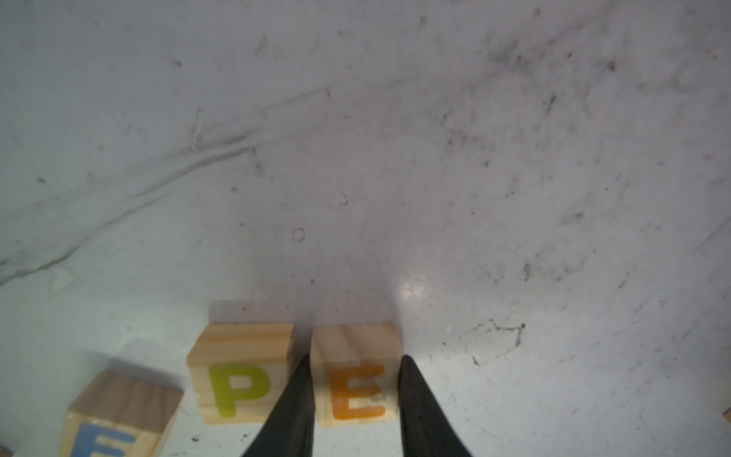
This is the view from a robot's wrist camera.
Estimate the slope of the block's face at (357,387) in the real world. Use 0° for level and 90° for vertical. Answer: 5°
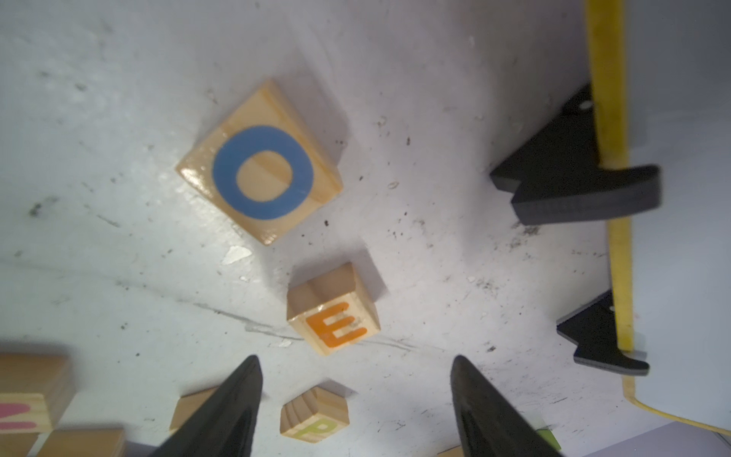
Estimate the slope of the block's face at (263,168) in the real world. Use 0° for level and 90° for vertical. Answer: 1°
